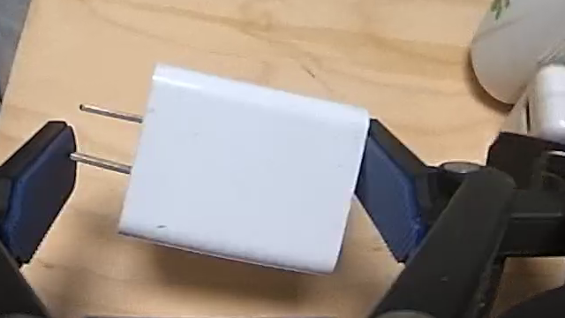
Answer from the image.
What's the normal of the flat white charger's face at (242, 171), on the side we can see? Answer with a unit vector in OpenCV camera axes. (0.11, 0.03, -0.99)
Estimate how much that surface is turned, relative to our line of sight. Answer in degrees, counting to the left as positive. -3
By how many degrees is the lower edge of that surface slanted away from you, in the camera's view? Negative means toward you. 3
